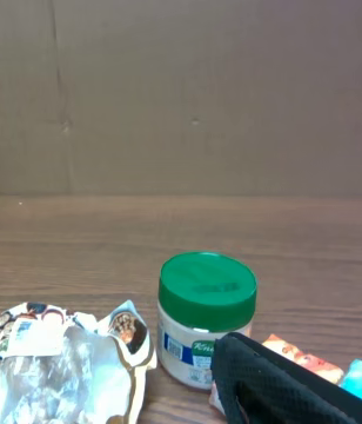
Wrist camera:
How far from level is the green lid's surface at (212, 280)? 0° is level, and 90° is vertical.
2 deg.
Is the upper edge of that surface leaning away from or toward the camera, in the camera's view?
Away.
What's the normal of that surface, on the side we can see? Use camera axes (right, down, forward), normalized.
(0.02, -0.89, -0.46)
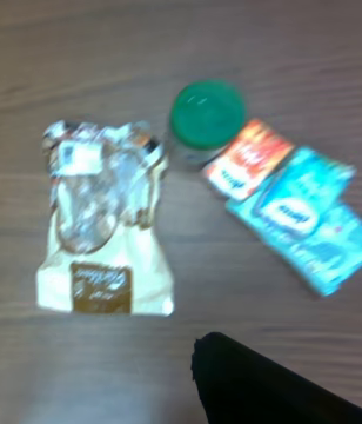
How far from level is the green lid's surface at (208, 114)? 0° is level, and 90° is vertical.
1 deg.
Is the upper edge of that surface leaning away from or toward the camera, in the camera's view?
Away.
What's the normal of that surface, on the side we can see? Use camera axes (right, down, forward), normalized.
(0.08, -0.10, -0.99)
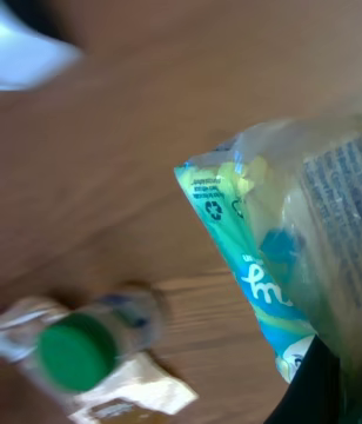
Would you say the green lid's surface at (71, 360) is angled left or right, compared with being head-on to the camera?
Left.
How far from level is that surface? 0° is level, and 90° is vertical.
1 deg.
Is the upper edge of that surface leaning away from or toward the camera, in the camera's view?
Toward.
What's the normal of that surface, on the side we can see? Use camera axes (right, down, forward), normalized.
(-0.59, 0.25, -0.77)
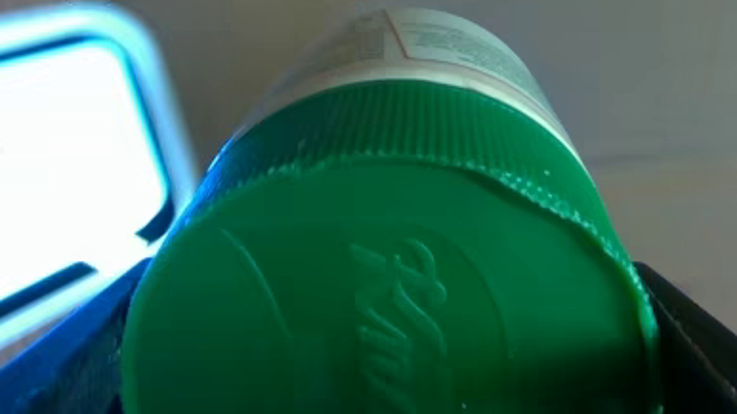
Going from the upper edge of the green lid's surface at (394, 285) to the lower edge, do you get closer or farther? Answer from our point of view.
Farther.
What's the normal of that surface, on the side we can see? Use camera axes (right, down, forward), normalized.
(-0.03, 0.36, -0.93)
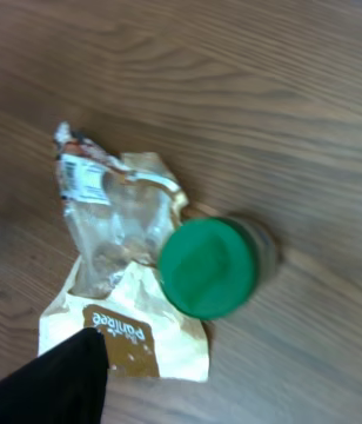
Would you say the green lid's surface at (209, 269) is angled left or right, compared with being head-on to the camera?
Left.
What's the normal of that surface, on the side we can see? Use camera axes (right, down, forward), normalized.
(-0.42, -0.02, -0.91)
